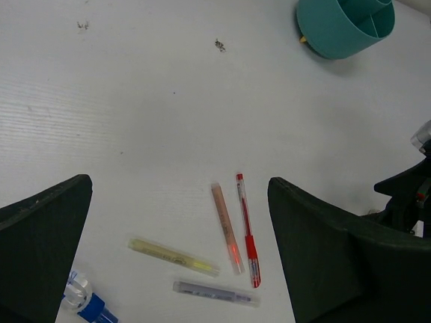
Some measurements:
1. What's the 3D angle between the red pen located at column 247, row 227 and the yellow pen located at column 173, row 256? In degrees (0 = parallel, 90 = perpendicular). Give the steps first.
Ends: upper column 238, row 173; lower column 257, row 287
Axis, lower to upper (right, down, forward): [-0.15, -0.98, 0.14]
Other ends: right column 219, row 271; left column 129, row 241
Other axis, left to right: [0.82, 0.39, 0.42]
Result: 64 degrees.
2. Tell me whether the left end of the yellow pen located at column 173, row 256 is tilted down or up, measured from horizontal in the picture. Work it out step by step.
Ends: left column 129, row 241; right column 219, row 271
Result: Up.
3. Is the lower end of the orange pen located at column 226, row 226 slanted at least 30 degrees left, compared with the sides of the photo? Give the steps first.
Ends: lower column 239, row 273; upper column 214, row 183
Result: No.
